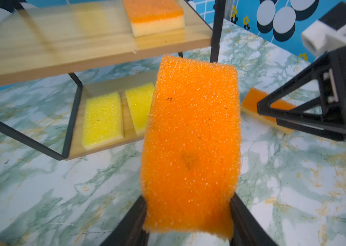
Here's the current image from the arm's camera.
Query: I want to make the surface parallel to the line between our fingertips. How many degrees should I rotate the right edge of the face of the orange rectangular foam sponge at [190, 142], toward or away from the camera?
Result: turn it 2° toward the camera
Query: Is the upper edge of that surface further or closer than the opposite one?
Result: further
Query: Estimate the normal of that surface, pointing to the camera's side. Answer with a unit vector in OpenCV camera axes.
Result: x=-0.05, y=-0.36, z=-0.93
